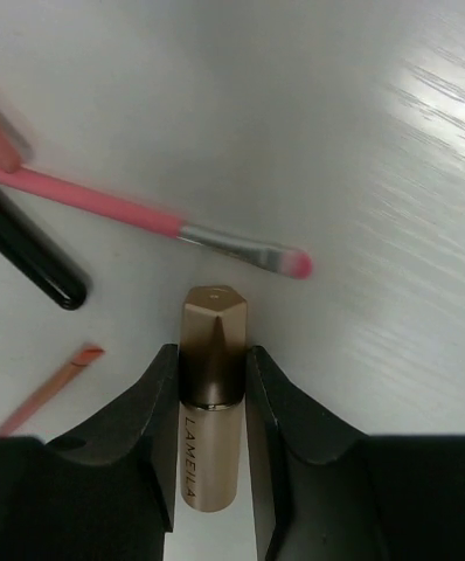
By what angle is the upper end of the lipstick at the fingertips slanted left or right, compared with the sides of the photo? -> Right by 2 degrees
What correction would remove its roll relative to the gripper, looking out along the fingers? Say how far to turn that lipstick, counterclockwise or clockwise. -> Turn it counterclockwise by 3 degrees
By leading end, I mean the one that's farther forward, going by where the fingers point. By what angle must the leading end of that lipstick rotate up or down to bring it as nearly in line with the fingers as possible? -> Turn it down by 61 degrees
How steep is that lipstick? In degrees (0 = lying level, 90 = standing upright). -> 8 degrees
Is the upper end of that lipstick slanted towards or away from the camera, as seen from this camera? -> Towards the camera
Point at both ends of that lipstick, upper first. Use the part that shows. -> (215, 286) and (207, 511)
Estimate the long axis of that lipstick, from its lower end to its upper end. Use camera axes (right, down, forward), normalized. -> [0.04, -0.94, -0.33]
